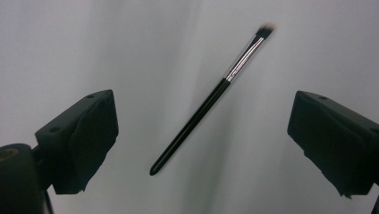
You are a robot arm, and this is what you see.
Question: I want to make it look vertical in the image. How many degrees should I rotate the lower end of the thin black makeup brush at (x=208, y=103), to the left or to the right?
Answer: turn it to the right by 39 deg

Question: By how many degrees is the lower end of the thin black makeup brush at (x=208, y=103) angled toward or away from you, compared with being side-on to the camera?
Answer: away from me by 5 deg

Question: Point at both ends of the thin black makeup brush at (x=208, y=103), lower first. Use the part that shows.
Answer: (x=150, y=175) and (x=270, y=26)

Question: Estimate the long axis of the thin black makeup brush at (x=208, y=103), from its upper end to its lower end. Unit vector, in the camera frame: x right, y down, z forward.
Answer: [-0.61, 0.78, 0.15]

